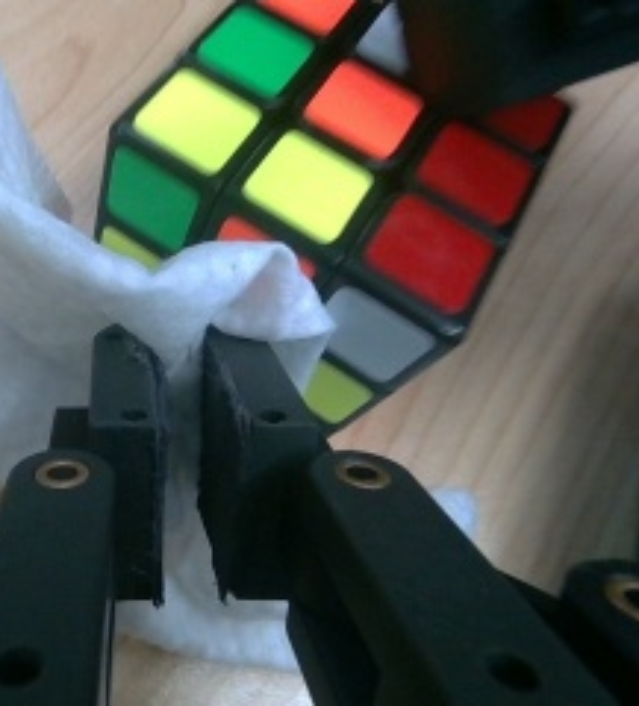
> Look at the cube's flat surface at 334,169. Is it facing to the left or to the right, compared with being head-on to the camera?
right
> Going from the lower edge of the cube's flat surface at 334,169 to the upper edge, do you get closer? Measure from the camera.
no
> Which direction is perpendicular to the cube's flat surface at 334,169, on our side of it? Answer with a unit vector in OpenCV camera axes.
x=0.37, y=-0.40, z=-0.84
